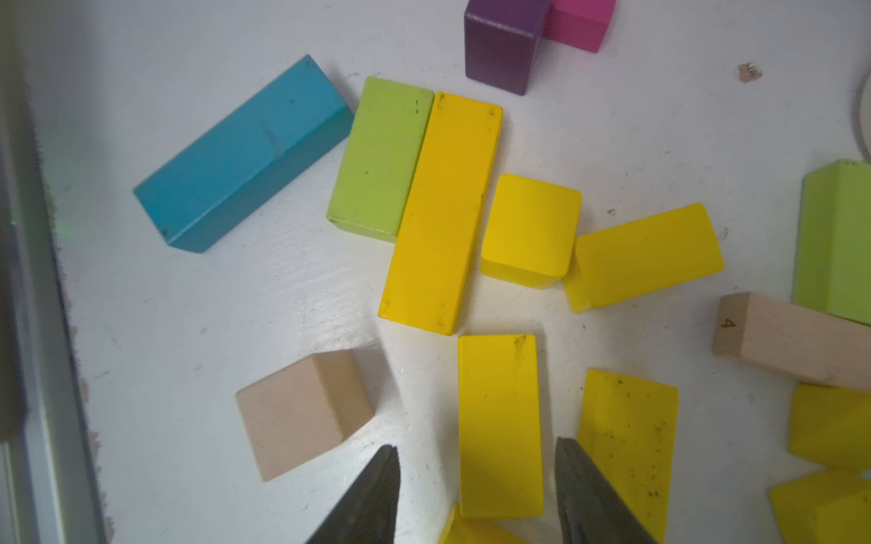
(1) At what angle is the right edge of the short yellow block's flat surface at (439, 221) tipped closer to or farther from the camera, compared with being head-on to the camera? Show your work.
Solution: Normal (right, down, forward): (-0.02, -0.15, -0.99)
Result: 1 deg closer
